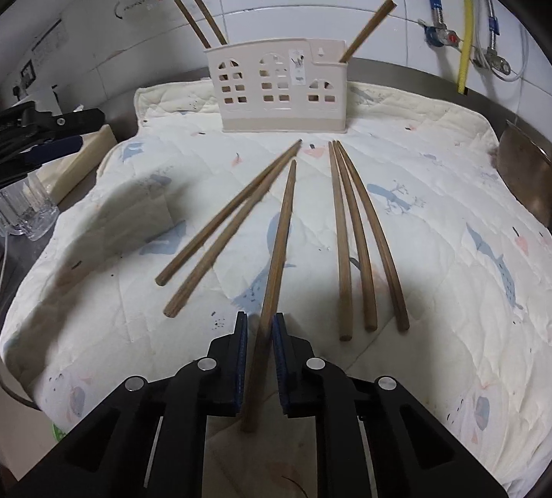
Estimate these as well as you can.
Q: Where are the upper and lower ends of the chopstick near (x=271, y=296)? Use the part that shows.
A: (x=293, y=159) and (x=245, y=431)
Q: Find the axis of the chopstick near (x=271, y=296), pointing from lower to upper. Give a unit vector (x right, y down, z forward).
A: [0.14, -0.75, 0.64]
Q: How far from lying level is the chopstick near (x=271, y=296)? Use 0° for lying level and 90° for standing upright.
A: 0 degrees.
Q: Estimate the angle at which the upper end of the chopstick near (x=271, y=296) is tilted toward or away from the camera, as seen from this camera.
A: 42 degrees away from the camera.
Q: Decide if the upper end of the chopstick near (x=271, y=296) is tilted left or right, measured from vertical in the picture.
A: Right.
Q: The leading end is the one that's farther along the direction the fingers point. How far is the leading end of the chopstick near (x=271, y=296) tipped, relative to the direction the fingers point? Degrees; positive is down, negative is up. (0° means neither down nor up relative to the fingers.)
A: -38
